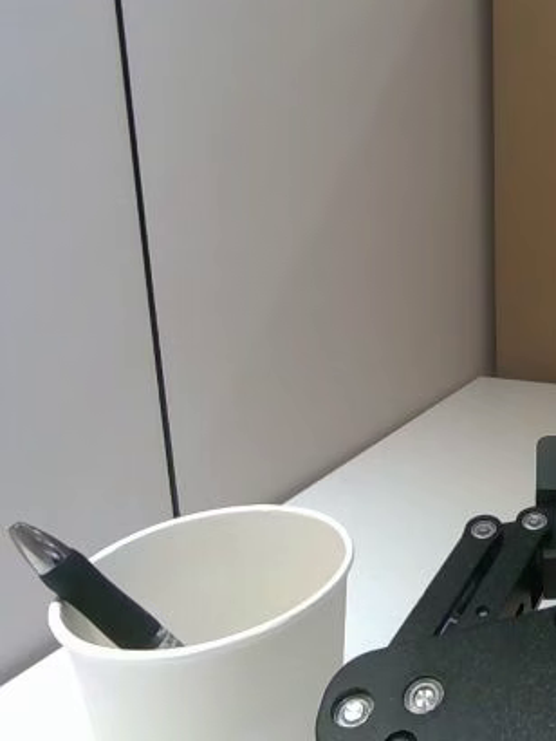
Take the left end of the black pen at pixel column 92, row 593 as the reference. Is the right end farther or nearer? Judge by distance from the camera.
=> Farther
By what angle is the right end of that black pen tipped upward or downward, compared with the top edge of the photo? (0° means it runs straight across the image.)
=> 39 degrees downward
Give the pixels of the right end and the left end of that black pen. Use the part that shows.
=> column 169, row 656 and column 10, row 526
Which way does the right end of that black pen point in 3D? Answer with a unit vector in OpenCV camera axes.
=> [0.60, 0.76, 0.27]
